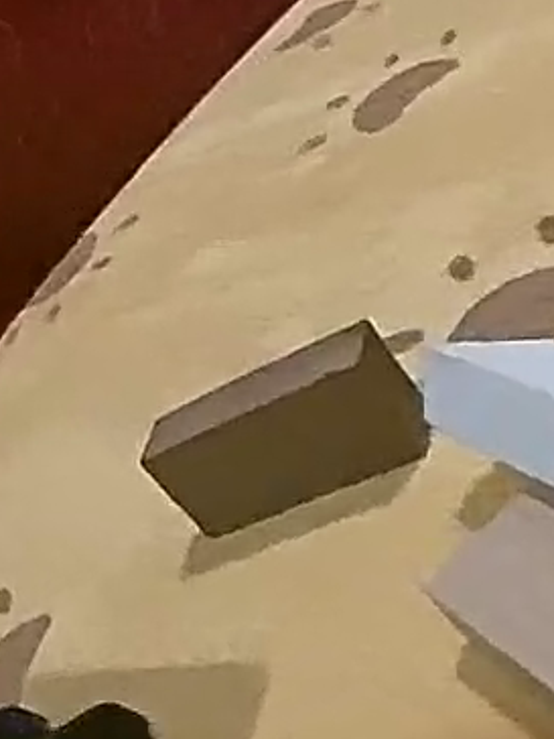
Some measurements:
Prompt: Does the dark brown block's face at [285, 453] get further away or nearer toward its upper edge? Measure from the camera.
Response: Nearer.

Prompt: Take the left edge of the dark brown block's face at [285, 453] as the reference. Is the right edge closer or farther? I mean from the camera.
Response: Closer.

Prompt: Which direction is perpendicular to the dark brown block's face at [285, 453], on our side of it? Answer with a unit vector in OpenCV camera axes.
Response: [-0.25, 0.59, -0.77]

